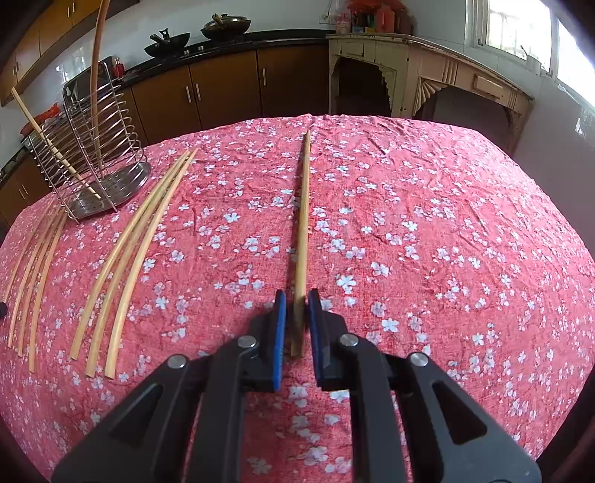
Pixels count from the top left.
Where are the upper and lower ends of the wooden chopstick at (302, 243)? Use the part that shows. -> (307, 130) and (296, 357)
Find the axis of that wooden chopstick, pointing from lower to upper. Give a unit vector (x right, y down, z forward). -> x=0.05, y=-0.76, z=0.65
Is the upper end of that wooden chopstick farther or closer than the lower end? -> farther
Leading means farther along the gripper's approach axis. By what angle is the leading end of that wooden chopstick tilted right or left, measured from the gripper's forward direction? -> right by 4 deg
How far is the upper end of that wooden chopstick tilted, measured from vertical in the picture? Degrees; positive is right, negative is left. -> 3
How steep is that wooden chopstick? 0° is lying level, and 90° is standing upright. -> 1 deg
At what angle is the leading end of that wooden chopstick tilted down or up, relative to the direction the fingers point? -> up by 35 deg
